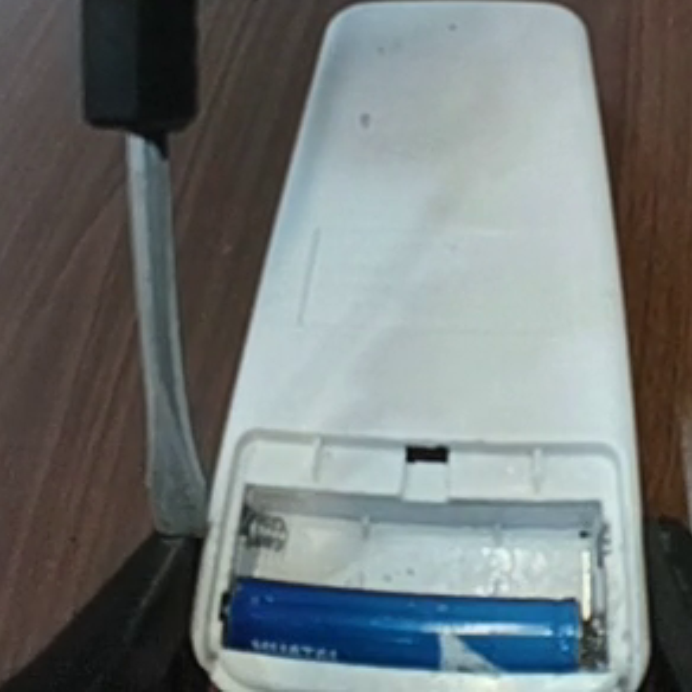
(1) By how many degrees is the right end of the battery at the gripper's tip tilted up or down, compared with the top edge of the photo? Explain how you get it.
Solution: Ends: right (x=582, y=639); left (x=226, y=611)
Result: 5 deg down
